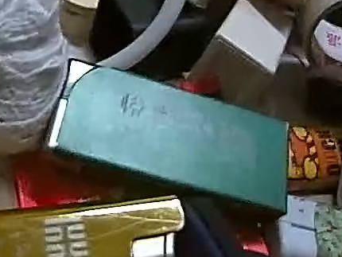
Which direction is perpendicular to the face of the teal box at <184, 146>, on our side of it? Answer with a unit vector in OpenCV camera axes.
(0.34, -0.38, -0.86)

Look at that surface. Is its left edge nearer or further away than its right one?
Nearer.

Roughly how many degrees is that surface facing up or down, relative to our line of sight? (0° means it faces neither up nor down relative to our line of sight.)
22° up.

